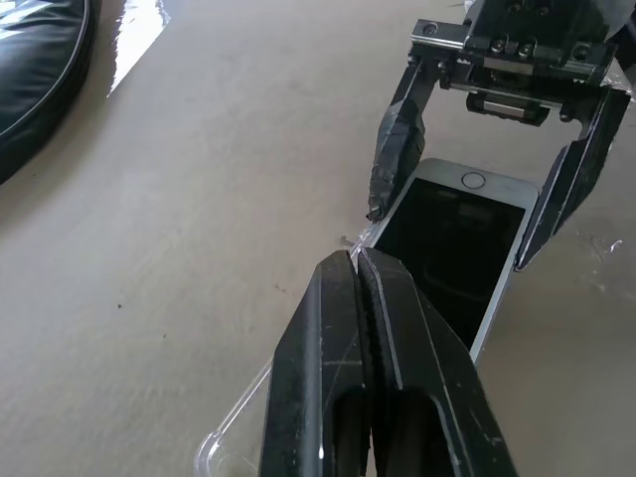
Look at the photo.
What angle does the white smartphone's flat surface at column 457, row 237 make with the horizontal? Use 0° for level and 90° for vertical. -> 9°.
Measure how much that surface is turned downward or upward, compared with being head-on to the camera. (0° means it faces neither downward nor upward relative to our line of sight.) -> 34° upward.
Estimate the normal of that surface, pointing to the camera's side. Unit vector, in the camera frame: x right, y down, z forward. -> x=-0.16, y=-0.56, z=-0.82
